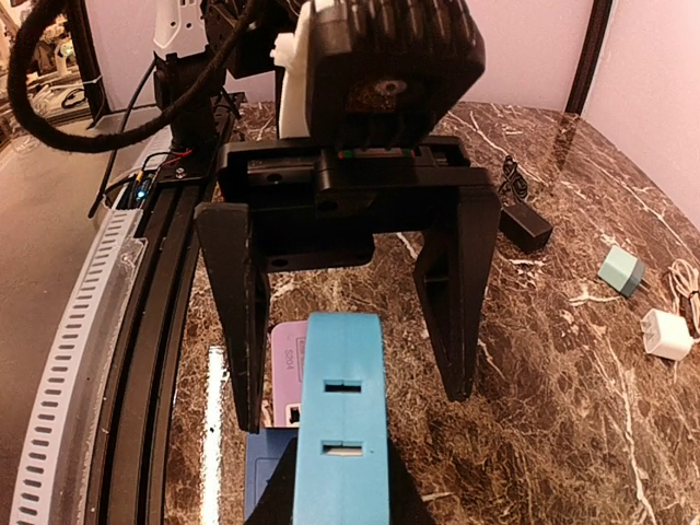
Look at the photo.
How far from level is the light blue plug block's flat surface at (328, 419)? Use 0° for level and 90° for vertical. 3 degrees
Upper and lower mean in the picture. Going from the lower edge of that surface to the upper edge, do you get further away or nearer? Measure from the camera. further away
